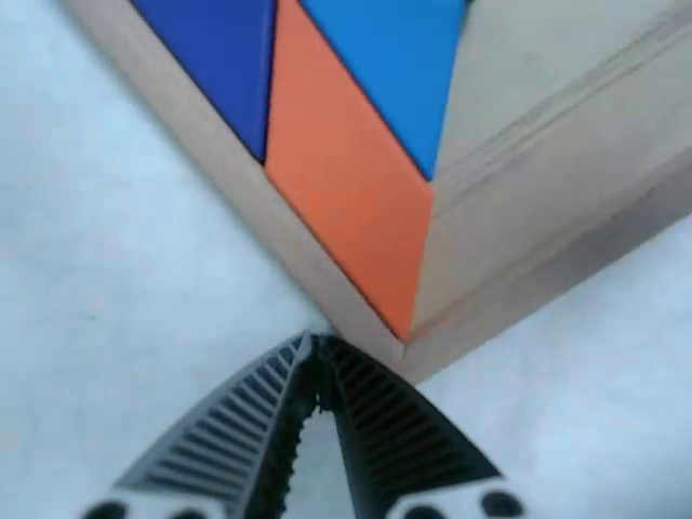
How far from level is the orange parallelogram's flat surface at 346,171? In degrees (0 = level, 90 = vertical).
1°

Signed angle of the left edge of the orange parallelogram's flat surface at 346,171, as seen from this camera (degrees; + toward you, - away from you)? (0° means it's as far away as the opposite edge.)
0

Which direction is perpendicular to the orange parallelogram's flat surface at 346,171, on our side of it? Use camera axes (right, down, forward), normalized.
x=0.00, y=0.28, z=-0.96

